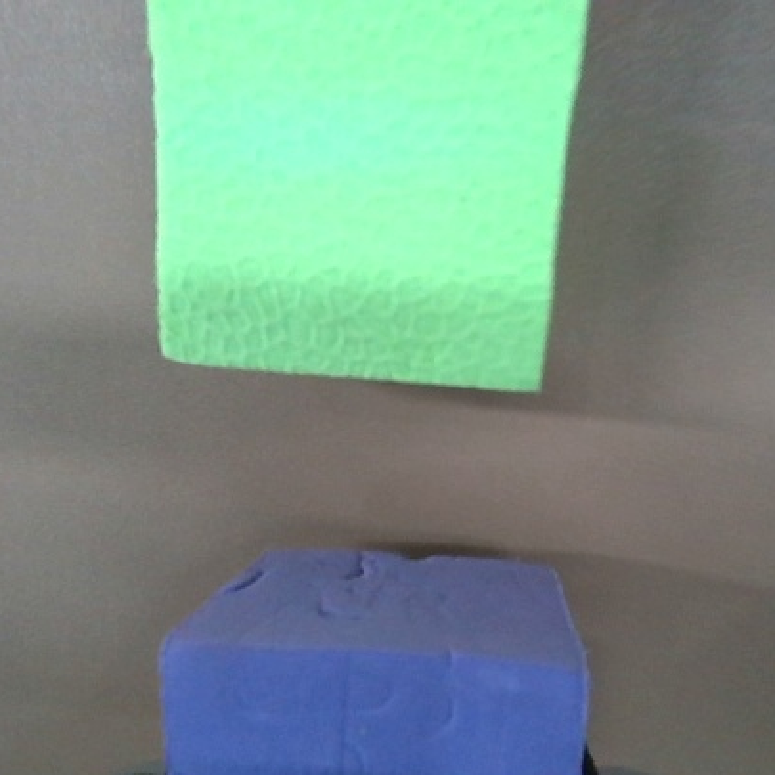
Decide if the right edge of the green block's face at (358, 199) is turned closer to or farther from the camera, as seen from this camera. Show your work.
Normal (right, down, forward): x=-0.18, y=0.23, z=-0.96
Result: Closer to the camera.
